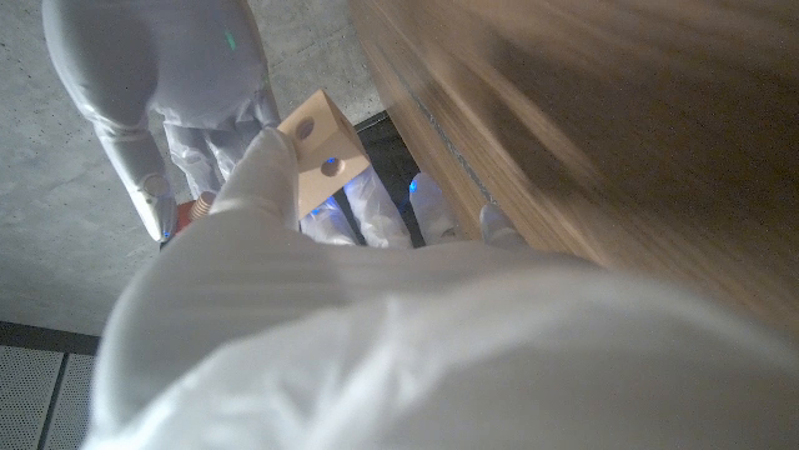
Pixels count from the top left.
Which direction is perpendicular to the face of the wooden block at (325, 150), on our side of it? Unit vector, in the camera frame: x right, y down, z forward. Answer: (0.31, 0.63, -0.71)
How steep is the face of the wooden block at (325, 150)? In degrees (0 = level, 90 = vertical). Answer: 90°
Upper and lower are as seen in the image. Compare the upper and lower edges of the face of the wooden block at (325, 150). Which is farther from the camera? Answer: the lower edge
